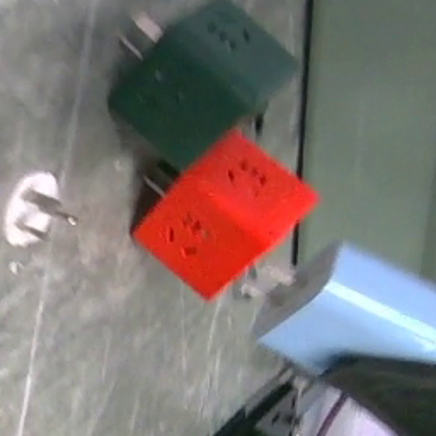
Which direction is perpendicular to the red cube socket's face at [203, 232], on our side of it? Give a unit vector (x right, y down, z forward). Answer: [-0.37, 0.43, -0.83]
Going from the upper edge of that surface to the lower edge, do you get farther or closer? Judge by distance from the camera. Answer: farther
